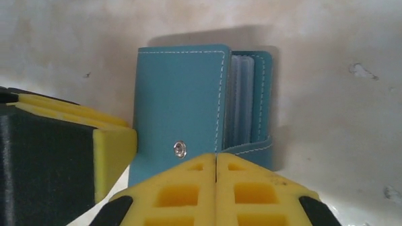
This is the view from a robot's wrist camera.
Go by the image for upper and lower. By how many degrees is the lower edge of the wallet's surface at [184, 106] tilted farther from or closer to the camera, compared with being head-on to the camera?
4° farther
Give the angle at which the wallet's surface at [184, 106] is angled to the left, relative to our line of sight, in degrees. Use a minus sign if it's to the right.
46
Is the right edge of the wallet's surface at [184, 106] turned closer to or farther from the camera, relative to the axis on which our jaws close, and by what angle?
39° closer
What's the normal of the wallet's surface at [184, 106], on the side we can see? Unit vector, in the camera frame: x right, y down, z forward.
[-0.67, 0.07, -0.73]
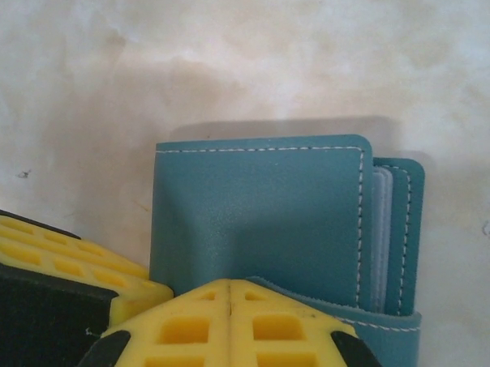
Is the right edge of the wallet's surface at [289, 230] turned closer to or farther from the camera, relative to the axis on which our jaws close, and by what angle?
20° closer
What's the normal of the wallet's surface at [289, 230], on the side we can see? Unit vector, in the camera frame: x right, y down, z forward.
[-0.30, -0.02, -0.95]
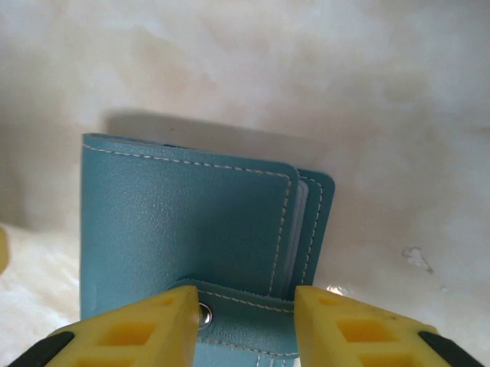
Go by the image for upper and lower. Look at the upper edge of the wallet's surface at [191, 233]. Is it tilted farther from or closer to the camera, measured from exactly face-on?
closer
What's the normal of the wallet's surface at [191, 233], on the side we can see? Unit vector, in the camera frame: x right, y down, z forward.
[-0.15, 0.17, -0.97]
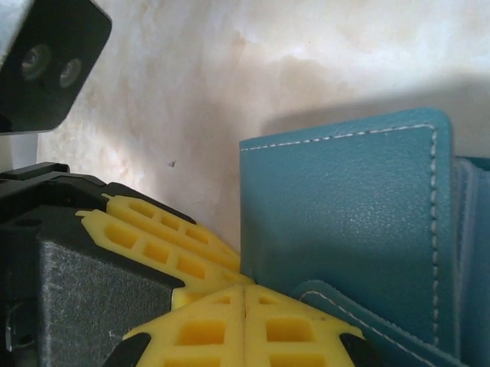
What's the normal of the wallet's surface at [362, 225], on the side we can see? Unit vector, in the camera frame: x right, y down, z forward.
[-0.79, 0.04, -0.62]
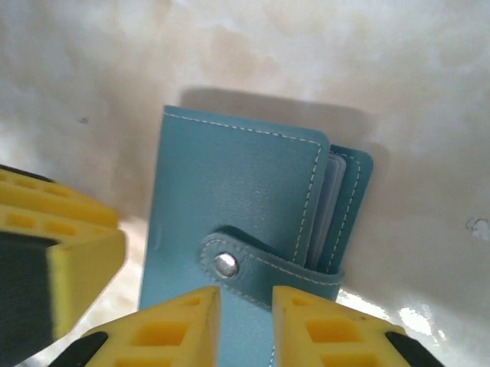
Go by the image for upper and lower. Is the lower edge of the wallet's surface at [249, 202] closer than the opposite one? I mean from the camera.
no
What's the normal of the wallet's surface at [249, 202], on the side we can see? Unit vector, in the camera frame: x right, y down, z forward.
[-0.45, 0.13, -0.88]
